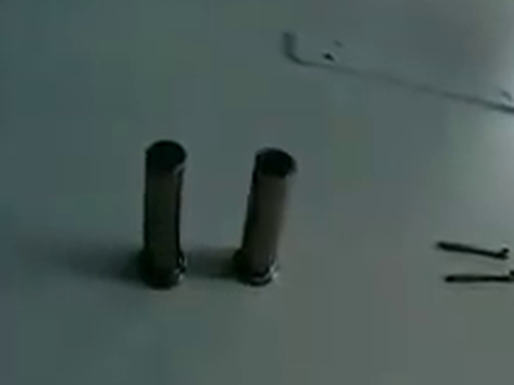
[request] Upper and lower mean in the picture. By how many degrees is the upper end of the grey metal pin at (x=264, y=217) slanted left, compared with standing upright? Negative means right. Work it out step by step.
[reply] Ends: upper (x=279, y=150); lower (x=253, y=285)
Axis, lower to upper (right, down, forward): [0.16, -0.77, -0.61]
Up: [0.16, -0.76, -0.63]
Result: 0
